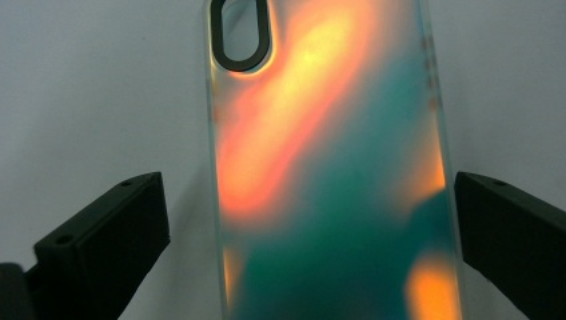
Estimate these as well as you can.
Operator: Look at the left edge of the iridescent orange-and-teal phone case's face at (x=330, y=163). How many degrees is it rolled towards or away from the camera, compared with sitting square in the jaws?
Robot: 6 deg away
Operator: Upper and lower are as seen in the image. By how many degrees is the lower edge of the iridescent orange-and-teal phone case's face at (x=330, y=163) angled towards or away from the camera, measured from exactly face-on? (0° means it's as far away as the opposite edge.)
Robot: 3 deg towards
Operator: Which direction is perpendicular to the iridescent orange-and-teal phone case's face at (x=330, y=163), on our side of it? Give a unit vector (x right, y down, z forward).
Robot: (-0.10, -0.06, -0.99)
